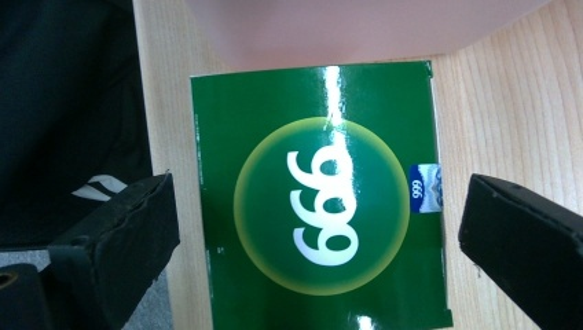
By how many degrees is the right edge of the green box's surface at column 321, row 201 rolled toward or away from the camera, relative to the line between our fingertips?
2° away from the camera.
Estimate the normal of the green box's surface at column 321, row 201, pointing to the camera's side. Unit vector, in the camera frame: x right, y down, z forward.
[0.04, -0.01, -1.00]
